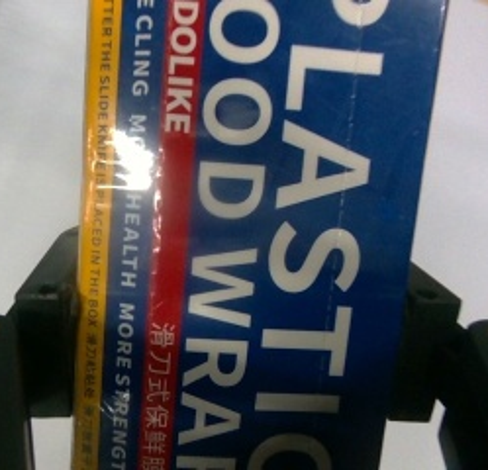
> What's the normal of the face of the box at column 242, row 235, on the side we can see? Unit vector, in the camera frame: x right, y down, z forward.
[0.14, 0.10, -0.99]
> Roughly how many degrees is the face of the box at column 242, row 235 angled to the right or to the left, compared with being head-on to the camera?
to the right by 8°
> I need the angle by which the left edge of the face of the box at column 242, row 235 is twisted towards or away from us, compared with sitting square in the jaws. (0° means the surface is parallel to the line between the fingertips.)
away from us by 2°
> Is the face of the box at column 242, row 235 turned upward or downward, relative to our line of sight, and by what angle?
downward by 6°
